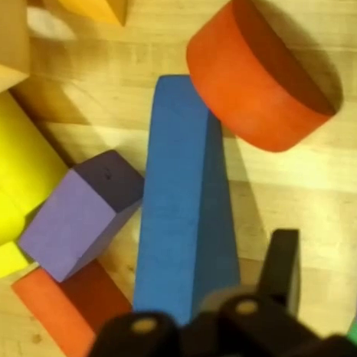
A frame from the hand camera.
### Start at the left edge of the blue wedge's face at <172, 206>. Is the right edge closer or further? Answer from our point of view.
closer

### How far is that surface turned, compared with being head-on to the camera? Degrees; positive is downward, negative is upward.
-2

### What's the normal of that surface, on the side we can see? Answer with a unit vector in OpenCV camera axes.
(-0.51, -0.07, -0.86)

